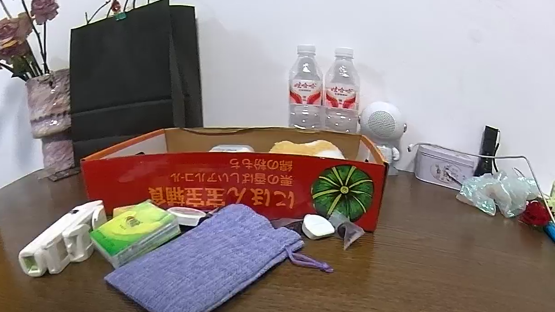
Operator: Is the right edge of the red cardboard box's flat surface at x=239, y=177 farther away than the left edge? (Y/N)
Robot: N
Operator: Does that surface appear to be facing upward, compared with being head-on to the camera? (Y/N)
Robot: N
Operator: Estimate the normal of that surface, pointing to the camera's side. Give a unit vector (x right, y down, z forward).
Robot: (-0.13, 0.23, -0.97)
